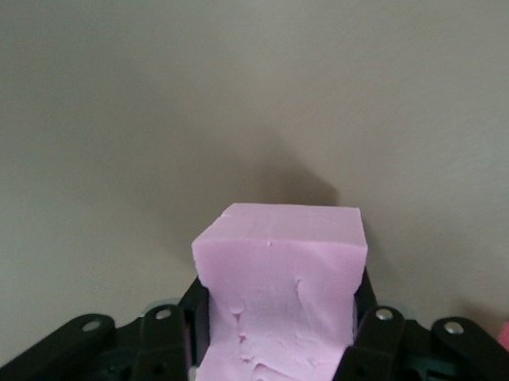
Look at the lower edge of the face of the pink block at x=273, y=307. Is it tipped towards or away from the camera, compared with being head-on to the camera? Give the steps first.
Normal (right, down, forward): x=-0.13, y=0.21, z=-0.97
Result: Away
